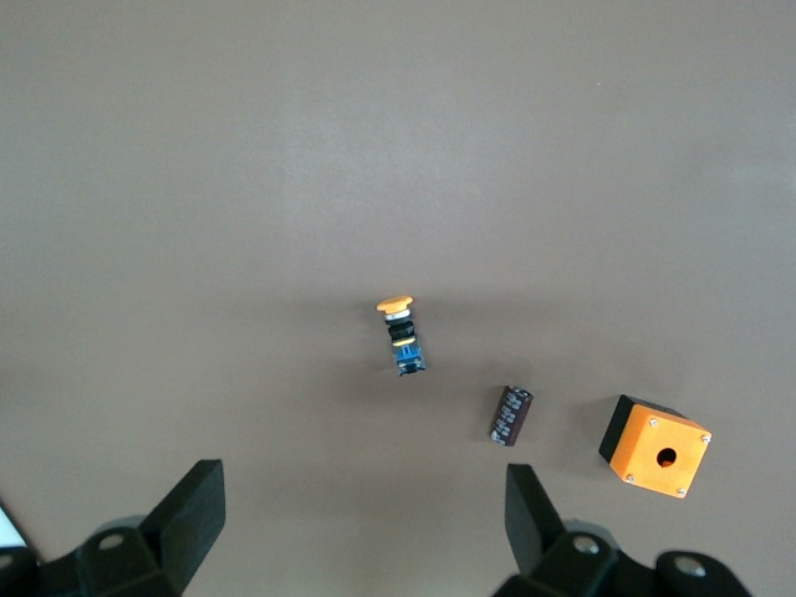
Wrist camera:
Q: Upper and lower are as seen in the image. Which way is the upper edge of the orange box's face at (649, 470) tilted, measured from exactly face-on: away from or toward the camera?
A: Toward.
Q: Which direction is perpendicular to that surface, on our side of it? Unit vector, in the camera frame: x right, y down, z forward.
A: [0.00, 0.14, -0.99]
